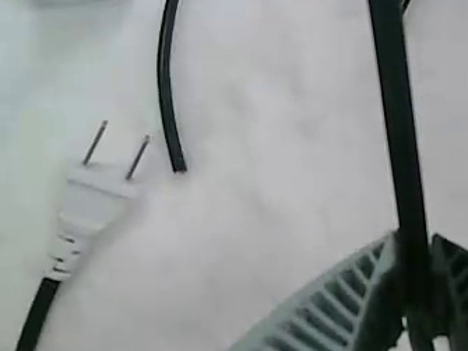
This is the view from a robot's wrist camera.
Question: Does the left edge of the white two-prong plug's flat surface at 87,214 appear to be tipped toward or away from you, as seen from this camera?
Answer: Away from me.

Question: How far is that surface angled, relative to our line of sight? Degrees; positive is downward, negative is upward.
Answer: -6

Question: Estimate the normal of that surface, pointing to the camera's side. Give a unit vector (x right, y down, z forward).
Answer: x=-0.42, y=-0.13, z=-0.90

